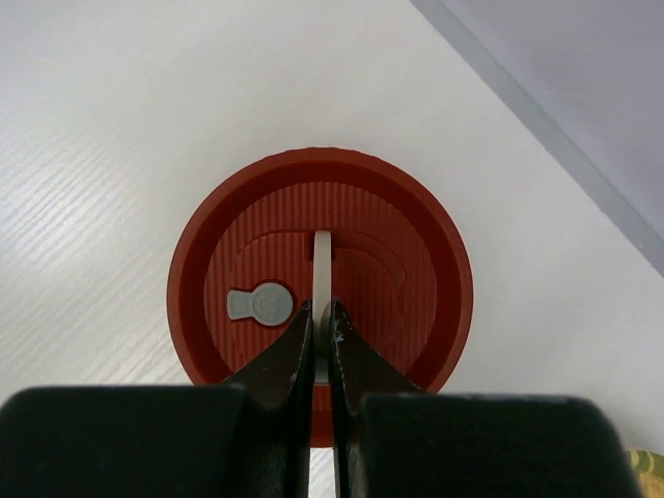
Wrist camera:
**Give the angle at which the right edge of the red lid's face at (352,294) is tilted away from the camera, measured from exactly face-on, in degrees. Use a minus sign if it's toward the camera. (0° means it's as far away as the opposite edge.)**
7

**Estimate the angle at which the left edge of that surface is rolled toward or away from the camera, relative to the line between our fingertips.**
Toward the camera by 3°.

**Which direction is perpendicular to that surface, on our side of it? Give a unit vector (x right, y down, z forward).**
(0.07, 0.01, -1.00)

